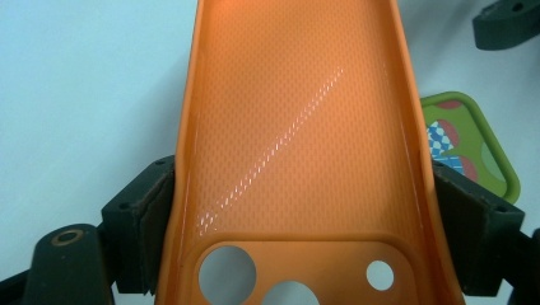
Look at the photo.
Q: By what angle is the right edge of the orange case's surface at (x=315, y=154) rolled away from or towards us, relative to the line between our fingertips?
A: 0 deg
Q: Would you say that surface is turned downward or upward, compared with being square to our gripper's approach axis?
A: up
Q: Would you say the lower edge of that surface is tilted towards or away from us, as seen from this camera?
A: towards
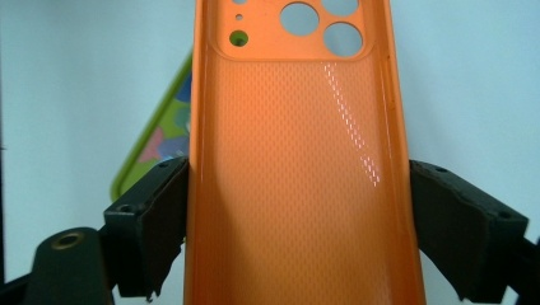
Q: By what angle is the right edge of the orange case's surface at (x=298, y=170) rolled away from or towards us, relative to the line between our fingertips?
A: 1 deg away
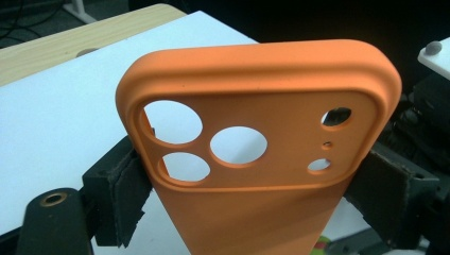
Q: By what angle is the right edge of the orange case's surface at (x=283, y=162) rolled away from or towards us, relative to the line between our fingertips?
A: 2 deg towards
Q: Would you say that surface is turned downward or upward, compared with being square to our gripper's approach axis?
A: down
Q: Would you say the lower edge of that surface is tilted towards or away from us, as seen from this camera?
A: away
